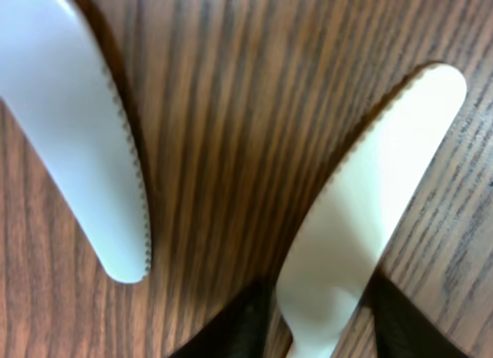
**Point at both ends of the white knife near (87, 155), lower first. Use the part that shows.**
(138, 281) and (22, 0)

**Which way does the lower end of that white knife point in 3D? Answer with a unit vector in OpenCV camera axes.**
(0.18, 0.91, 0.38)

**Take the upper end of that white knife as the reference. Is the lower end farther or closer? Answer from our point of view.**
Farther

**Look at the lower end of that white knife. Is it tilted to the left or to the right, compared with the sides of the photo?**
Right

